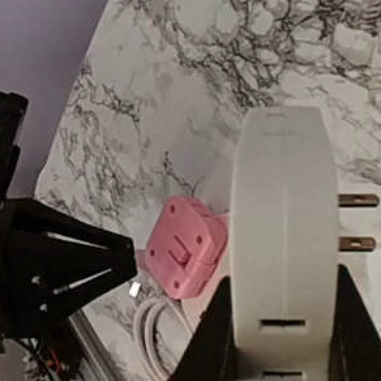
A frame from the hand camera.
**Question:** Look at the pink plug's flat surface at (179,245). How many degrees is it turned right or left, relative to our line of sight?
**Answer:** left by 50°

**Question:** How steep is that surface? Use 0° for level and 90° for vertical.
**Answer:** 1°

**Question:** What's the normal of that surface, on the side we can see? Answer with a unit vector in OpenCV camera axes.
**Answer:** x=-0.75, y=-0.08, z=-0.65

